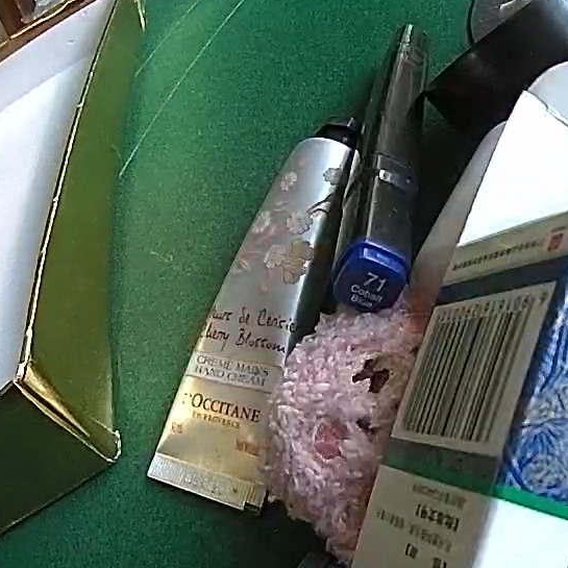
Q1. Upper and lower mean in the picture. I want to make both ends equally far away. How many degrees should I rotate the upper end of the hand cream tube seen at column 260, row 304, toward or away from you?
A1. Turn it 13 degrees toward me

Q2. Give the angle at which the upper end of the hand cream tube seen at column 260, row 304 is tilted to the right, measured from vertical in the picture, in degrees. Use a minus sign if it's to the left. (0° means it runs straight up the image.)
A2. 23

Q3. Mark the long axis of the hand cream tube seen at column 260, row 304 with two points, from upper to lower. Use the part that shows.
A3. column 350, row 123 and column 194, row 494

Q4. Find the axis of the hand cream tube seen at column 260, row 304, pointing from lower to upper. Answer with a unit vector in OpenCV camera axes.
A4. x=0.40, y=-0.88, z=0.25

